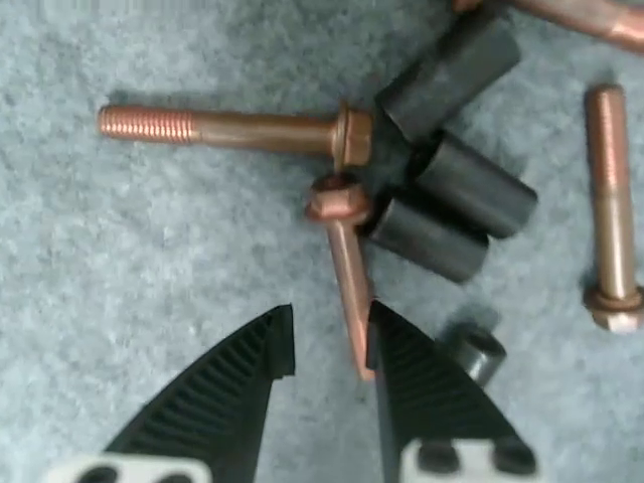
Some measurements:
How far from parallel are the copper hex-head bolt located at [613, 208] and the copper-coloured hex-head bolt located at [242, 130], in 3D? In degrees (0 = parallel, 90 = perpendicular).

71 degrees

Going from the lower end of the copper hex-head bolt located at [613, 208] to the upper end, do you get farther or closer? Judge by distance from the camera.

Closer

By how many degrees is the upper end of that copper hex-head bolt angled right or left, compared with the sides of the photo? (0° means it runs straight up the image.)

Left by 4 degrees

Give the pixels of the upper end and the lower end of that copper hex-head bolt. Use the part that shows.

[605, 84] and [620, 331]

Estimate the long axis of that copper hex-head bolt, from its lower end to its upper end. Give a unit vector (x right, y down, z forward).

(-0.26, -0.91, -0.32)

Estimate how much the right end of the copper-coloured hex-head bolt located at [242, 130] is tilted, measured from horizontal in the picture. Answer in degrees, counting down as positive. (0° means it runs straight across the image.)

4

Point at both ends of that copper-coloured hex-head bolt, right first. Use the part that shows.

[371, 140] and [97, 119]

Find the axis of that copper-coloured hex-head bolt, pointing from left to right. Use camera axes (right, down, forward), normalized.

(0.99, 0.09, -0.06)

